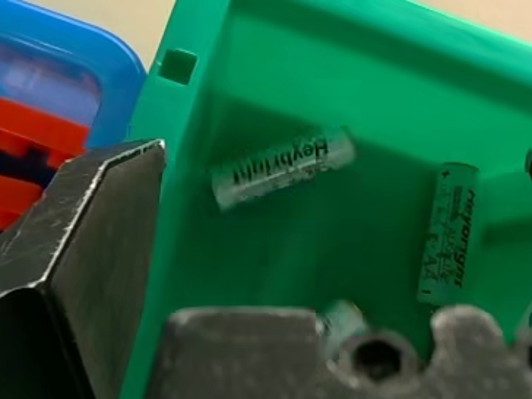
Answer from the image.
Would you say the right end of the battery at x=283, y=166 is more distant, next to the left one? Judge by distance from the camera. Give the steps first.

Ends: right x=352, y=141; left x=213, y=191
Axis, left to right (right, down, forward): x=0.93, y=-0.35, z=0.14
Result: yes

